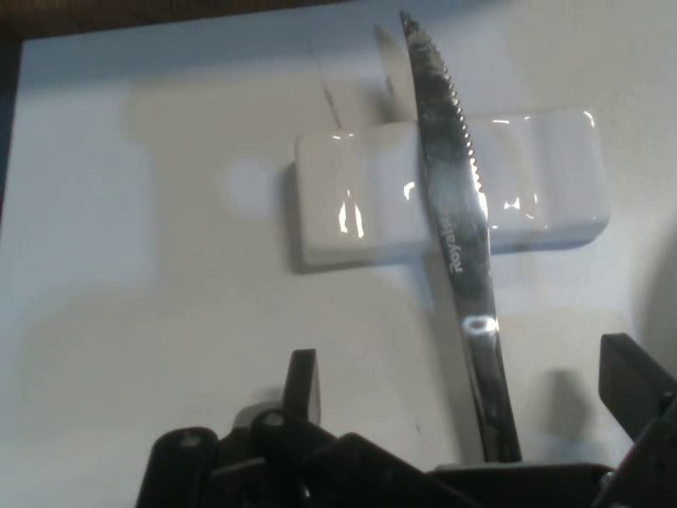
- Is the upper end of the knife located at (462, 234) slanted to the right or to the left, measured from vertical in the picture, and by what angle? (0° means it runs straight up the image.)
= To the left by 10°
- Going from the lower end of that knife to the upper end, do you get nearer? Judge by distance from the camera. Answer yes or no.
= No
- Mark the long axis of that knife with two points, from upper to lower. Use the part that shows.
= (421, 7) and (504, 462)
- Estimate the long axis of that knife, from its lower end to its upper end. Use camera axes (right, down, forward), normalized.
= x=-0.15, y=-0.98, z=0.15
